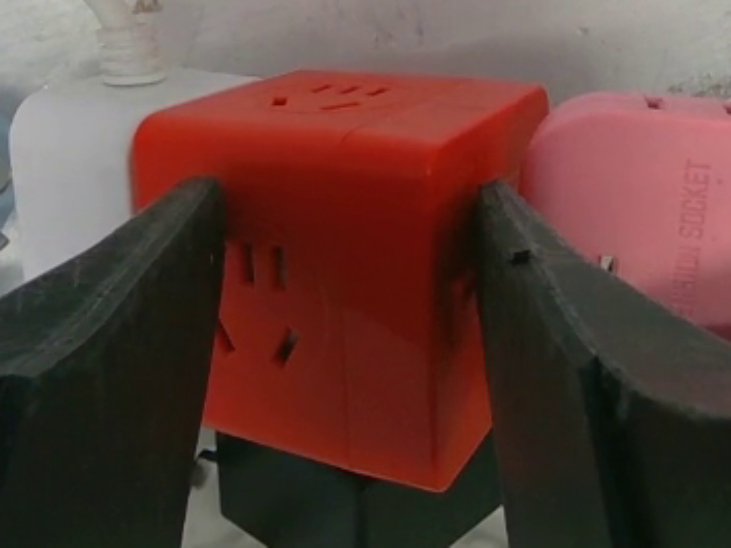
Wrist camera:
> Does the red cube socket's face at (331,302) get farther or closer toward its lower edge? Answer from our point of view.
Farther.
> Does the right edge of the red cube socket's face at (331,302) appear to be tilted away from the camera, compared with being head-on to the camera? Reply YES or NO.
NO
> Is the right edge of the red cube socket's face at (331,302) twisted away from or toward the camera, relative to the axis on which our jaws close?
Toward the camera.
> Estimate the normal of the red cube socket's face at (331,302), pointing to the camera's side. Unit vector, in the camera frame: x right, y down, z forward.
x=-0.49, y=0.34, z=-0.80
